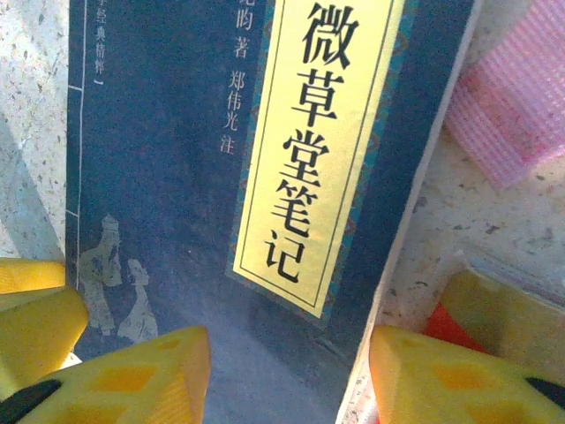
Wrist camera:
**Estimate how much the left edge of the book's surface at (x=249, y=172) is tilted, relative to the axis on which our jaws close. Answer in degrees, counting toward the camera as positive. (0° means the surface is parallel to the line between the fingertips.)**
-30

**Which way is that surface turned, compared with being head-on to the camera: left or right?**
Left.

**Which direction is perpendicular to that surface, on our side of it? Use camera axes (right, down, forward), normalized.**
x=-0.52, y=0.20, z=-0.83

